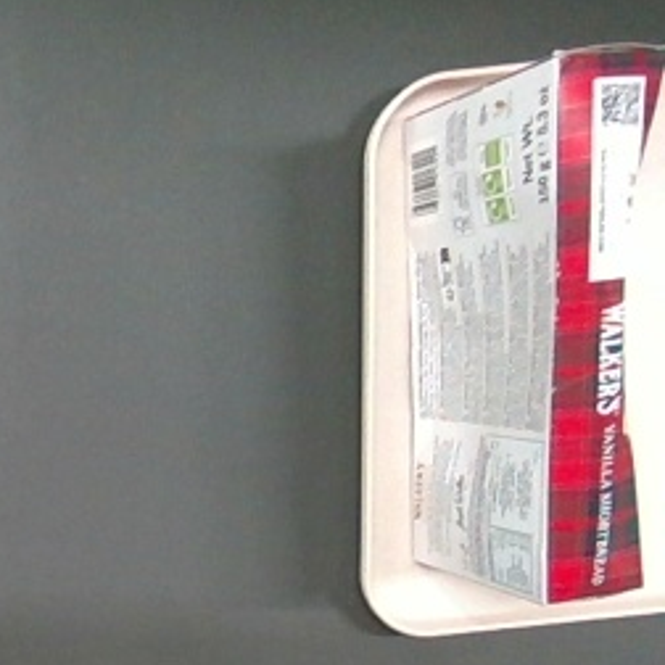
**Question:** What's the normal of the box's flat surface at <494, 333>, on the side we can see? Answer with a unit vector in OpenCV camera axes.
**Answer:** [-0.91, 0.08, -0.40]

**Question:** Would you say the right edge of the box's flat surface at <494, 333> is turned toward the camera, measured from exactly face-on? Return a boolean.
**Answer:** true

